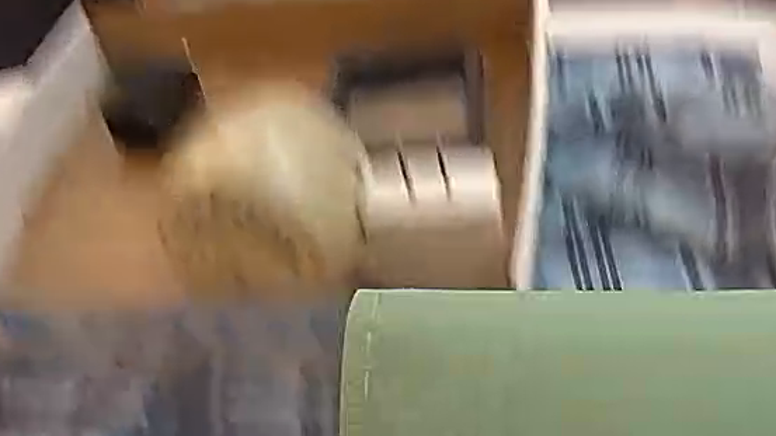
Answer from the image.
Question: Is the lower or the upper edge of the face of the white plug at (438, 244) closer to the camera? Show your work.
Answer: Normal (right, down, forward): [-0.17, 0.44, -0.88]
Result: The upper edge.

